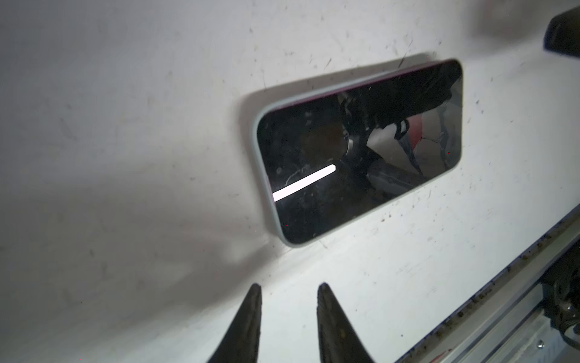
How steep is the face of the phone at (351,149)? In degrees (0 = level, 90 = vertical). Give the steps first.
Normal (right, down, forward): [0.34, 0.19, -0.92]
Up: [0.34, 0.14, -0.93]
Result: 2 degrees.
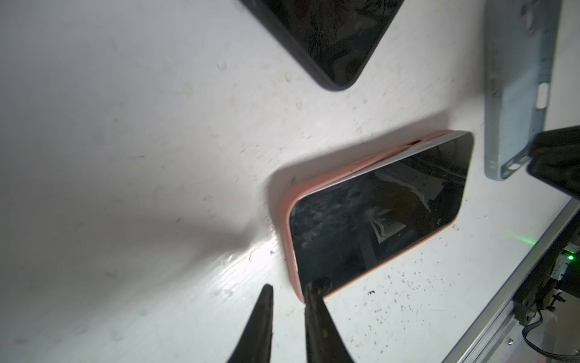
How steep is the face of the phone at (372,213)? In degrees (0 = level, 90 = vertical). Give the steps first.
Normal (right, down, forward): [0.38, 0.29, -0.88]
Up: [0.39, 0.26, -0.89]
Result: 2 degrees.
